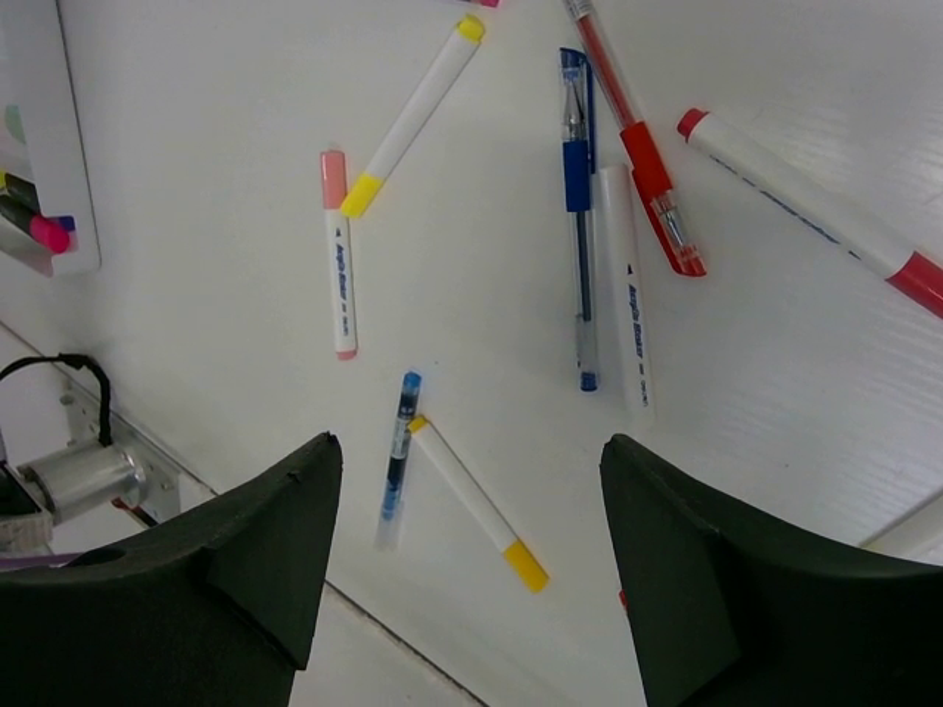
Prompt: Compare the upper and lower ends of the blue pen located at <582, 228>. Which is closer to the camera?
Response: upper

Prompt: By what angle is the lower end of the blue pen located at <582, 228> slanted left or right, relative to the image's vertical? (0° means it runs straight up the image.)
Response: right by 2°

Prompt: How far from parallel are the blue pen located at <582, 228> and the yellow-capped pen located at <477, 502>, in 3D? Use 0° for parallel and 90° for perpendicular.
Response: 42°

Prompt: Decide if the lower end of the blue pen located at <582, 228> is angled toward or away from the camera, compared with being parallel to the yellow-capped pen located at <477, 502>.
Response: away

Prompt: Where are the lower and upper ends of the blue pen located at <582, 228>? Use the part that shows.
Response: <587, 391> and <575, 47>

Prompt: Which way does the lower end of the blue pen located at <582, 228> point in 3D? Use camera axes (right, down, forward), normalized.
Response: [0.10, 0.94, 0.33]

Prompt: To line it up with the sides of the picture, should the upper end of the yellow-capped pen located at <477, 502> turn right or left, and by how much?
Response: turn it right by 37°

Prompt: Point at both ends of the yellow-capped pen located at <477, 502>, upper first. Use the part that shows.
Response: <415, 420> and <543, 588>

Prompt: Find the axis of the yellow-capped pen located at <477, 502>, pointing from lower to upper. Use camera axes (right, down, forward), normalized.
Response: [-0.61, -0.78, 0.15]

